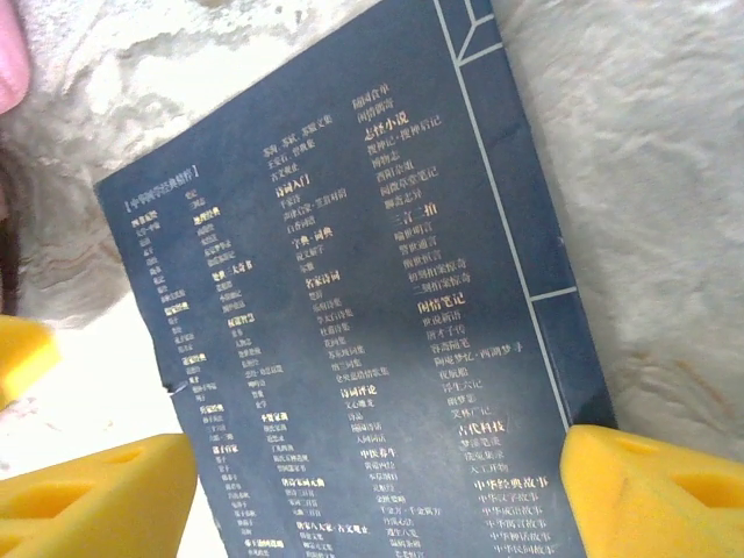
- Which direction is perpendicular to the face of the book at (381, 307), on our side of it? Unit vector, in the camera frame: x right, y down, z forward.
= (-0.45, 0.16, -0.88)
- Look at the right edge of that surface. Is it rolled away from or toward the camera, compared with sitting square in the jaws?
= Toward the camera.
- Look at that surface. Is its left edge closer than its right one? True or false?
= False.
